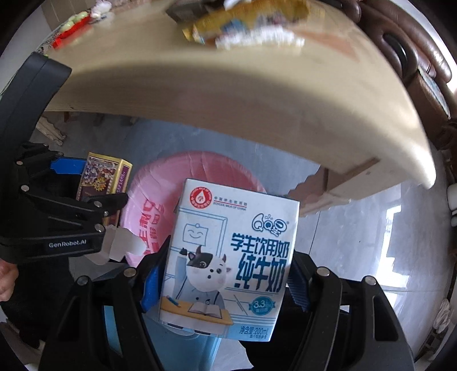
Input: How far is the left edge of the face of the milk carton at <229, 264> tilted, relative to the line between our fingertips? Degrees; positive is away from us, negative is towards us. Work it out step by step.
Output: Normal (right, down, forward): [0.05, -0.29, -0.95]
Line between the fingertips: [1.00, 0.00, 0.02]
Result: -2
